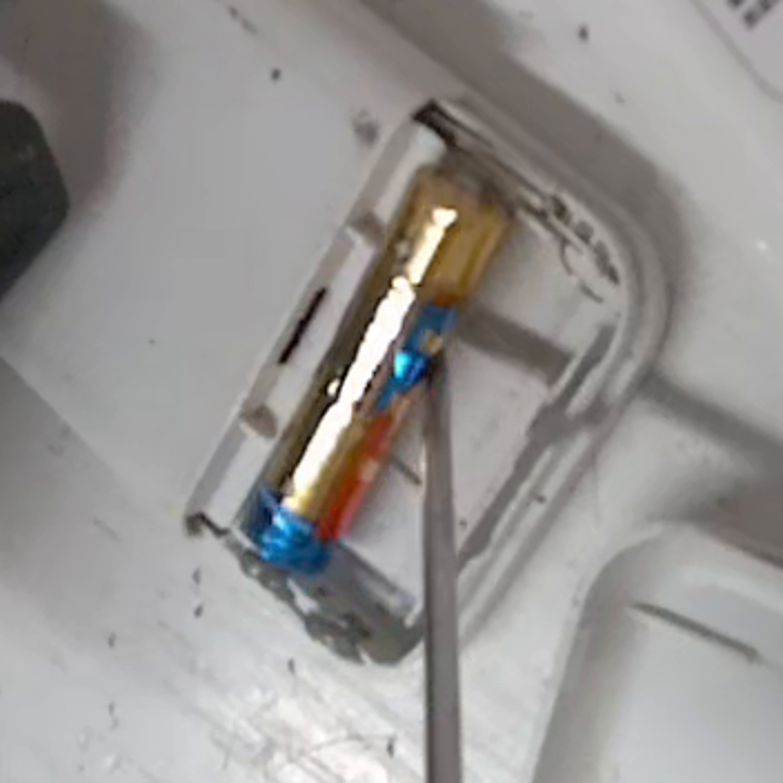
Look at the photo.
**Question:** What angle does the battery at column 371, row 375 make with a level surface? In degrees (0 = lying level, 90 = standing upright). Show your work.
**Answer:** Ends: lower column 271, row 569; upper column 471, row 181
Axis, upper to lower (right, down, forward): (-0.47, 0.85, 0.24)
Up: (-0.49, 0.00, -0.87)
Result: 1 degree

